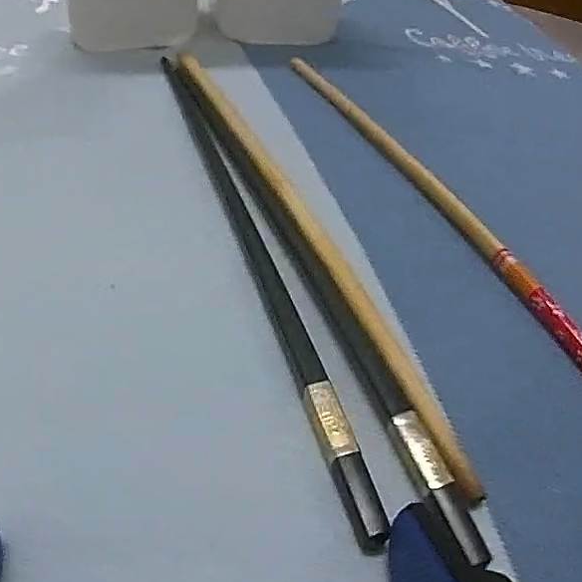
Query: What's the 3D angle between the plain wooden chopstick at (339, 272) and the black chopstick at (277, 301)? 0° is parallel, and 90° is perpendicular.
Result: 5 degrees
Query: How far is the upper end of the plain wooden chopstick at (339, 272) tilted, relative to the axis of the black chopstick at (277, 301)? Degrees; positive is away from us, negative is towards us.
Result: -3
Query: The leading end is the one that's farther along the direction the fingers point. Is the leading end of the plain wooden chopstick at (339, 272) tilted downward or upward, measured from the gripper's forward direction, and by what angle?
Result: 35 degrees up
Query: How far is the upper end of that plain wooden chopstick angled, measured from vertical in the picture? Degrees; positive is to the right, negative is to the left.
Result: -34
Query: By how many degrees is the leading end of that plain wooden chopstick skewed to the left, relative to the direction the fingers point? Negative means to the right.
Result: 21
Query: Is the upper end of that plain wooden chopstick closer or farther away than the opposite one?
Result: Farther away
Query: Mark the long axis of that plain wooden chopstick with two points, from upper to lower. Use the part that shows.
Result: (180, 55) and (480, 501)
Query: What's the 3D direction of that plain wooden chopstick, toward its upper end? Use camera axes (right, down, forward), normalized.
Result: x=-0.40, y=-0.68, z=0.62
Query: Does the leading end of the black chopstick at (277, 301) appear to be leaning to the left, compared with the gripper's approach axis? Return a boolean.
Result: True
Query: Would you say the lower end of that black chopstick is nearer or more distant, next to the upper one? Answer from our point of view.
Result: Nearer
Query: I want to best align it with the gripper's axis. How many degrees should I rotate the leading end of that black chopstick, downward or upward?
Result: Turn it 34 degrees down
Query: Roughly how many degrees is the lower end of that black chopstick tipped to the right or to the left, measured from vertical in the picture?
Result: 24 degrees right
